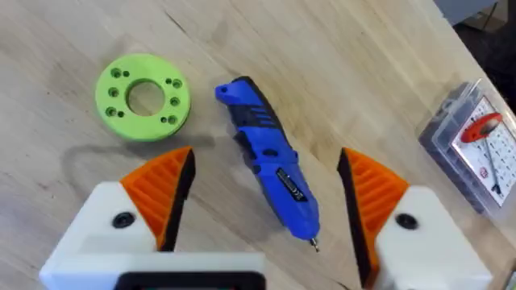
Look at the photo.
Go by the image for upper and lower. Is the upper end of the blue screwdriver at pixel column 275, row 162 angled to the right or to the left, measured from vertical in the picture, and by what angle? 24 degrees left
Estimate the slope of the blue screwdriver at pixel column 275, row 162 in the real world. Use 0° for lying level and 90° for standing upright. 8 degrees
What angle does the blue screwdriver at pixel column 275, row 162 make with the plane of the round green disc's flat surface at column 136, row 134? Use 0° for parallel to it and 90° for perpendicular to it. 9 degrees
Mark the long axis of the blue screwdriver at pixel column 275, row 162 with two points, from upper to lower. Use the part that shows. column 236, row 77 and column 315, row 252
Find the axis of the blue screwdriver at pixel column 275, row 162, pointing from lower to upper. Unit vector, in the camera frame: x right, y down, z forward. [-0.41, -0.91, 0.00]
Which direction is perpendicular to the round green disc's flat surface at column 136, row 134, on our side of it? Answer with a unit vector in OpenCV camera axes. [0.32, 0.02, -0.95]
